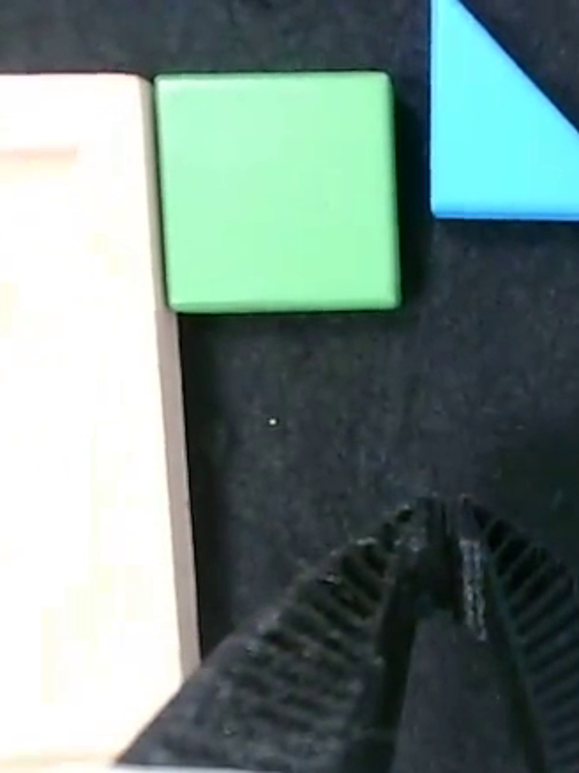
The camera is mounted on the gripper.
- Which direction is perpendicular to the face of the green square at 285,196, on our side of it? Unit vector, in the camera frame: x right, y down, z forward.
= [-0.22, 0.06, -0.97]
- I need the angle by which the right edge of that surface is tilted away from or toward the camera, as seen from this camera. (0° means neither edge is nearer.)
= toward the camera by 13°
